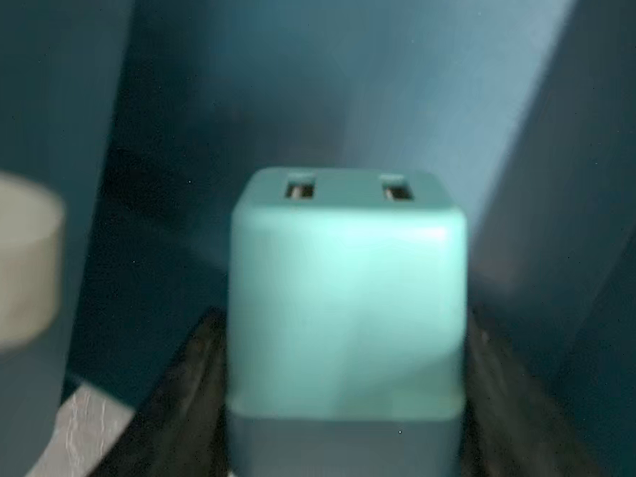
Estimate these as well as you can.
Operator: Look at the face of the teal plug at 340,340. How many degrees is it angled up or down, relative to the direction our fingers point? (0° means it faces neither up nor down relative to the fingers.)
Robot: up by 27 degrees
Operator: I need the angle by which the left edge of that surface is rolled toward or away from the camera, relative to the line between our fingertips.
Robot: toward the camera by 3 degrees
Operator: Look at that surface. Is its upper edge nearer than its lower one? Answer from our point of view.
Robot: yes
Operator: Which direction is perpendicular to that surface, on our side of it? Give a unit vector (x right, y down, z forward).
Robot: x=0.00, y=0.34, z=-0.94
